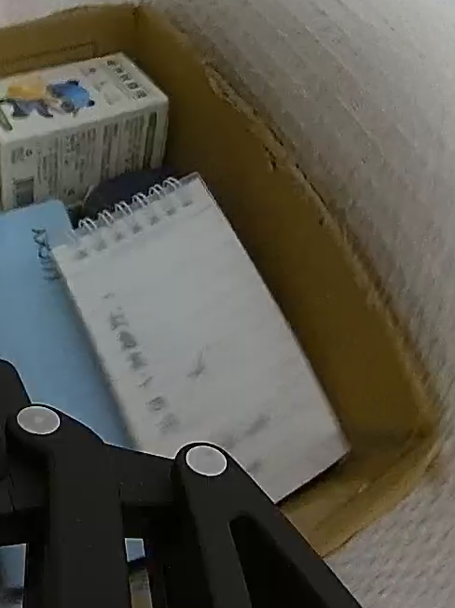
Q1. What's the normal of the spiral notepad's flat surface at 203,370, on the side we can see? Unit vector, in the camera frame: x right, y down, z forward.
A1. x=0.17, y=-0.48, z=-0.86

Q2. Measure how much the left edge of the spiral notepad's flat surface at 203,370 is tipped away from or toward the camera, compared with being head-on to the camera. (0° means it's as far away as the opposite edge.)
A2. toward by 9°

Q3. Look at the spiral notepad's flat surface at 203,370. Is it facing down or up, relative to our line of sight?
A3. up

